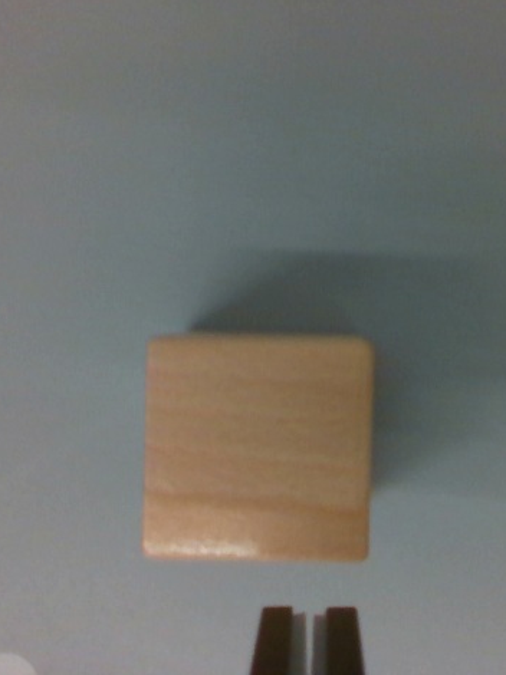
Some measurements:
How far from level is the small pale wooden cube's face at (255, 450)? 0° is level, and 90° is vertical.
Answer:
1°
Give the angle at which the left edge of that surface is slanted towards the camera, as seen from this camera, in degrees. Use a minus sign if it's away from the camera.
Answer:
-5
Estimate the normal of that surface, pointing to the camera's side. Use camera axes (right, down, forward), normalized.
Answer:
[-0.09, 0.04, -0.99]
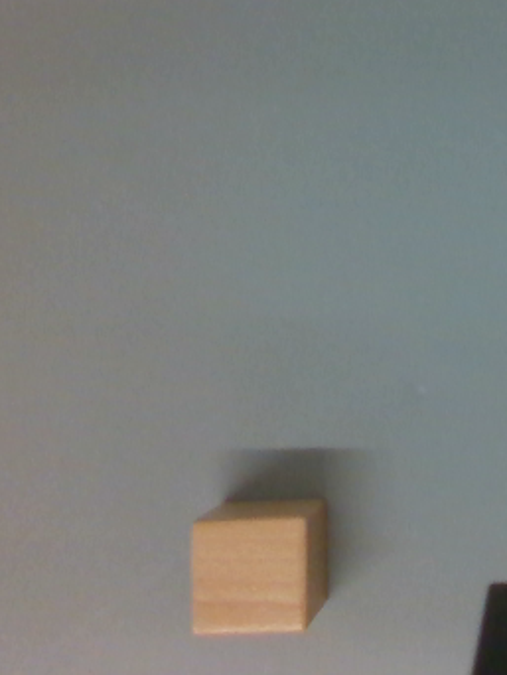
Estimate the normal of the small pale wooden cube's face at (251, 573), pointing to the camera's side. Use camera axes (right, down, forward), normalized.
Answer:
[-0.25, 0.04, -0.97]
